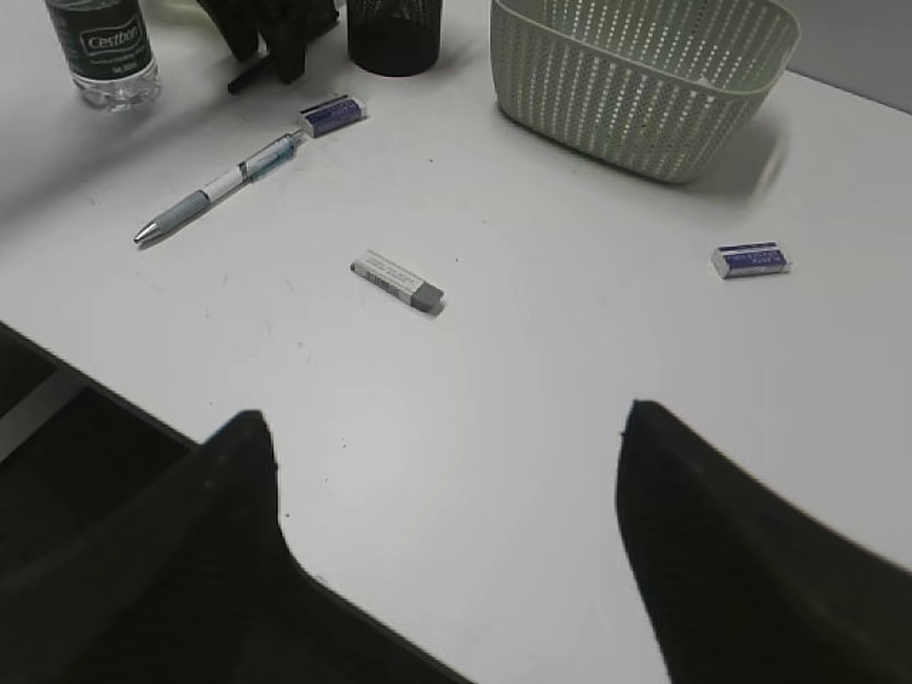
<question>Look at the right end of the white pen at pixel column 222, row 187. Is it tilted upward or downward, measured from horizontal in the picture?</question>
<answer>Upward.</answer>
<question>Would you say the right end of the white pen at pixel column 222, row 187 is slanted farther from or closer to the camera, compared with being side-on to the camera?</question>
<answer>Farther from the camera.</answer>
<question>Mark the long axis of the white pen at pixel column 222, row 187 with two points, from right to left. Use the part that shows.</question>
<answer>column 305, row 136 and column 135, row 242</answer>
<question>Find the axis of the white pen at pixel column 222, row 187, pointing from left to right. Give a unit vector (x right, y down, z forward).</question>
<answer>x=0.60, y=-0.61, z=0.52</answer>
